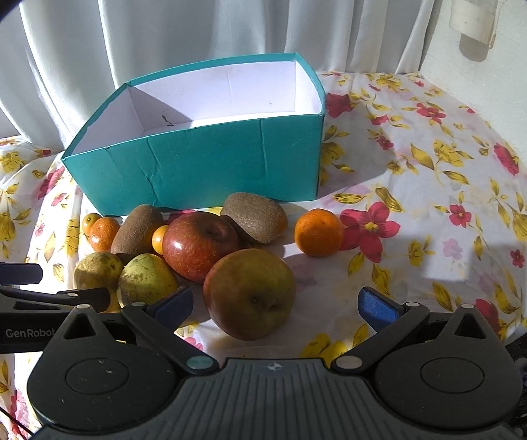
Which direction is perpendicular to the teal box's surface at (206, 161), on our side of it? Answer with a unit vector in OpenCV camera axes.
(0.03, 0.81, -0.59)

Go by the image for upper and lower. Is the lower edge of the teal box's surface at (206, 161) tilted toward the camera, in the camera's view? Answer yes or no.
No.

